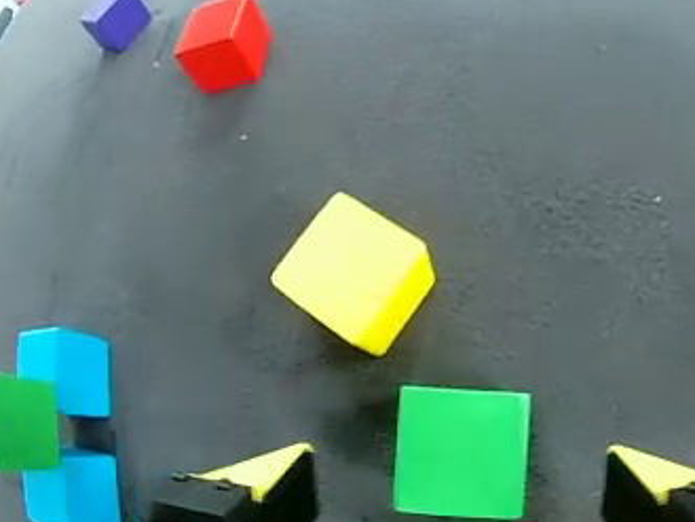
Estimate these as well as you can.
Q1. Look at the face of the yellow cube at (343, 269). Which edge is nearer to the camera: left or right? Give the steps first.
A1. Normal (right, down, forward): x=-0.27, y=-0.33, z=-0.90
Result: Right.

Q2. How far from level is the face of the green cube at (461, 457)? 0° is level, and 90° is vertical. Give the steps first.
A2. Normal (right, down, forward): x=-0.27, y=-0.32, z=-0.91
Up: x=-0.27, y=-0.32, z=-0.91
Result: 0°.

